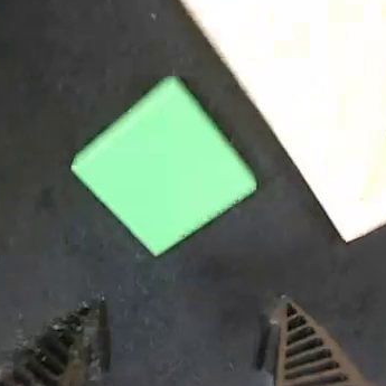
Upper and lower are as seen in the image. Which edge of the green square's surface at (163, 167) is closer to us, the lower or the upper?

Upper.

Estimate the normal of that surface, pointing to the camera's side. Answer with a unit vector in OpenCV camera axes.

[0.10, 0.38, -0.92]

